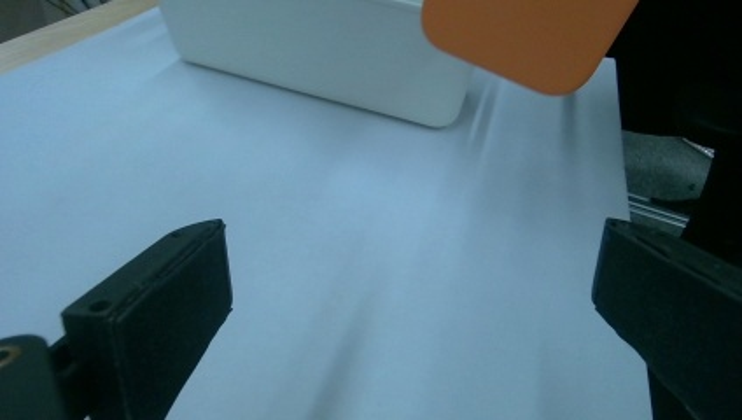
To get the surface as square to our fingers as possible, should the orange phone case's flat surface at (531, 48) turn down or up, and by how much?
turn it up by 20 deg
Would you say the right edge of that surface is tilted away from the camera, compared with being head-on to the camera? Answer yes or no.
no
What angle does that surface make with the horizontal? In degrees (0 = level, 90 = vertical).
83 deg
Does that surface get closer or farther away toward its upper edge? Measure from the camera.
closer
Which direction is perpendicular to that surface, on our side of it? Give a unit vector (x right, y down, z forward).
x=-0.50, y=0.53, z=-0.69
